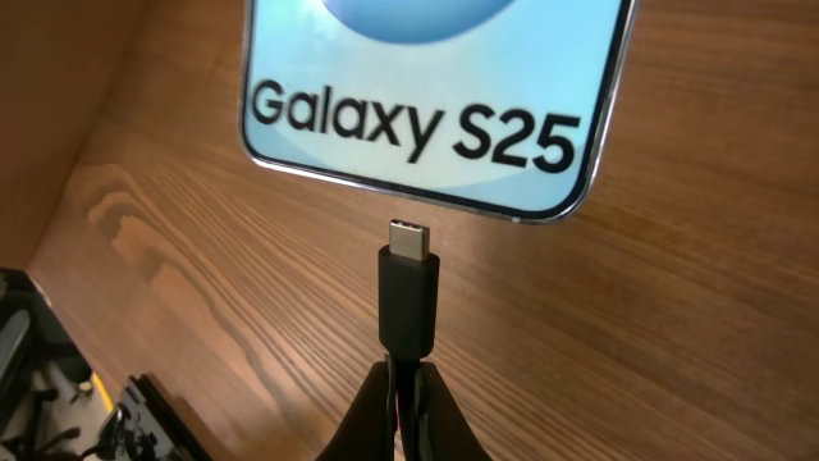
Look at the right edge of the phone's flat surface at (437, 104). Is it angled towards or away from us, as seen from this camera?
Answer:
Towards us
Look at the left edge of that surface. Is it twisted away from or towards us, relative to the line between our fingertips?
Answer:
Away from us
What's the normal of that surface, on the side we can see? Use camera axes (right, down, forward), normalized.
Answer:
(-0.38, 0.08, -0.92)
